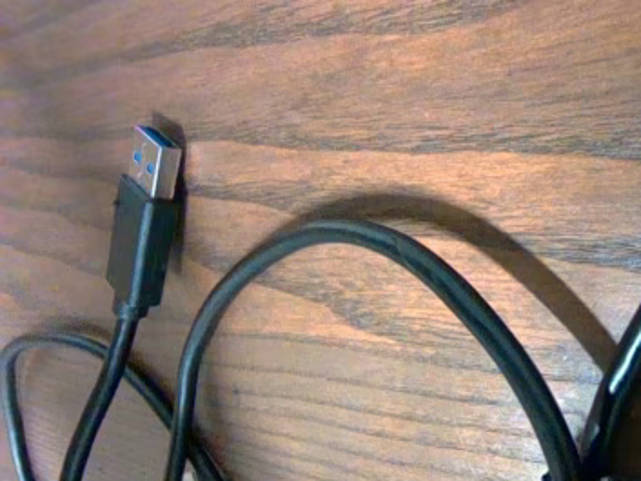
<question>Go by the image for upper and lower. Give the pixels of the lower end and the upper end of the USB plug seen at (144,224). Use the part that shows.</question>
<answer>(129,317) and (159,130)</answer>
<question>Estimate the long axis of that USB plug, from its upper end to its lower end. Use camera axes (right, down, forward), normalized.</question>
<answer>[-0.26, 0.87, 0.43]</answer>
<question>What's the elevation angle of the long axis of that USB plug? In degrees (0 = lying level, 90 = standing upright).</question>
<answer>7 degrees</answer>
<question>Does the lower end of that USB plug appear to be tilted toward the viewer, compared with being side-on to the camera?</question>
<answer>No</answer>
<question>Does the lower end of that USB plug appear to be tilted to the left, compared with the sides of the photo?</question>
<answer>Yes</answer>
